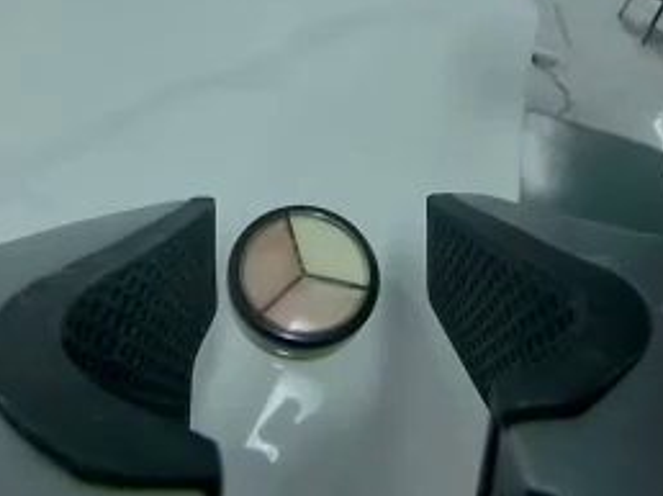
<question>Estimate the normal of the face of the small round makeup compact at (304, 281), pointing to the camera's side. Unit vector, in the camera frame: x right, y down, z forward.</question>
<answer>x=0.15, y=-0.40, z=-0.90</answer>
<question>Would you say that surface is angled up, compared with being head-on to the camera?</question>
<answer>yes</answer>
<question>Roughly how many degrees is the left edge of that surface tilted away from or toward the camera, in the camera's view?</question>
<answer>toward by 6 deg</answer>
